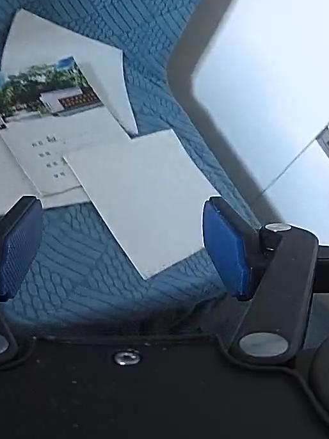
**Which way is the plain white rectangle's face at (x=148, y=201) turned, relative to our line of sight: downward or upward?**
Up

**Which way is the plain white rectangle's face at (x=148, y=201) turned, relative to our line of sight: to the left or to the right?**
Right

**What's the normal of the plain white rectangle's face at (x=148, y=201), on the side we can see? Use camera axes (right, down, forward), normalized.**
x=0.48, y=-0.54, z=-0.69

